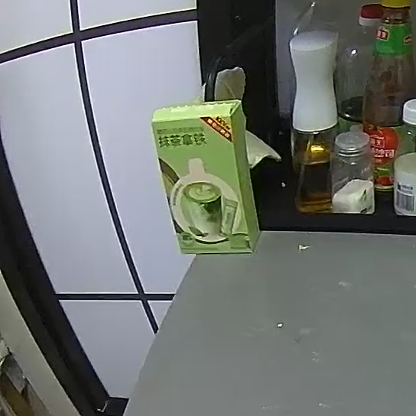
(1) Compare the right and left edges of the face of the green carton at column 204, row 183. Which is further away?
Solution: Left.
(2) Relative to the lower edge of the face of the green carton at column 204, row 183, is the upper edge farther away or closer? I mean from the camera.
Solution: Closer.
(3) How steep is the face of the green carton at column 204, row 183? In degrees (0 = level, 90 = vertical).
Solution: 89°.
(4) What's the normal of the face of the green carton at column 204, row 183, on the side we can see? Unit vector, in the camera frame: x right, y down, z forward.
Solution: (-0.33, 0.55, -0.77)
